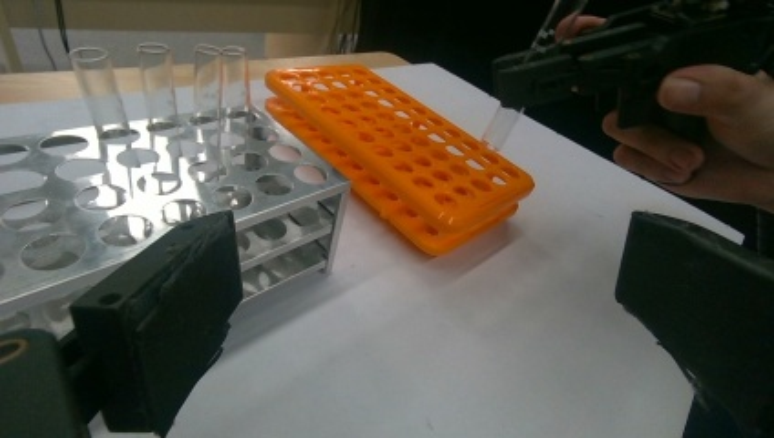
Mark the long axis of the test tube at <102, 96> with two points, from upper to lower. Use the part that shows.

<86, 48> and <116, 140>

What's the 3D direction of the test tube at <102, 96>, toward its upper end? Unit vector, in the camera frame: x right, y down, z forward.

[0.24, -0.64, -0.73]

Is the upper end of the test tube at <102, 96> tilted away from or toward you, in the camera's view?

toward

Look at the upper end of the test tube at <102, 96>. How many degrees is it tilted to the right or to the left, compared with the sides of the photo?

left by 18°

